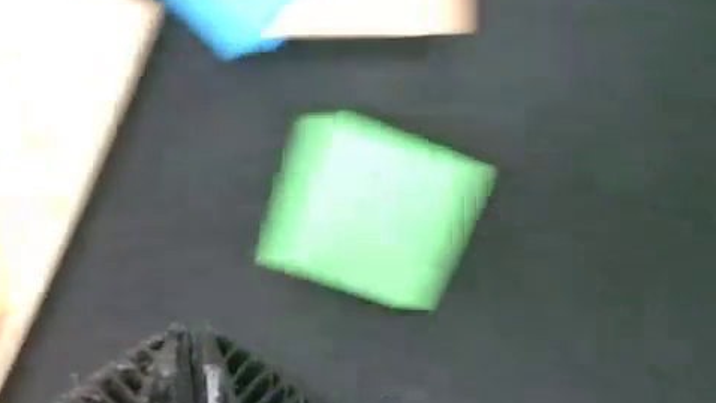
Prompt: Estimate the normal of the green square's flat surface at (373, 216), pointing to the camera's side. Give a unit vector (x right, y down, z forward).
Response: (0.21, 0.19, -0.96)

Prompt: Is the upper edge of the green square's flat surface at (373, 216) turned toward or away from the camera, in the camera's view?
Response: Toward.

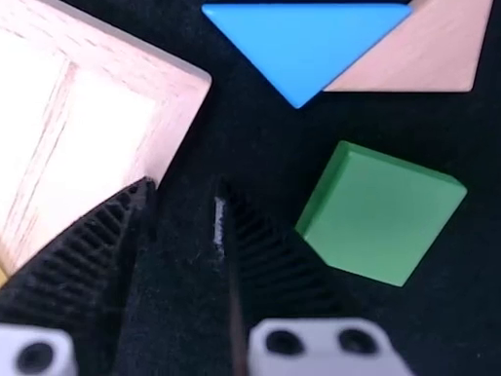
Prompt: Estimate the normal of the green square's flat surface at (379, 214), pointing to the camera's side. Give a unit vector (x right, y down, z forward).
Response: (0.09, 0.49, -0.87)

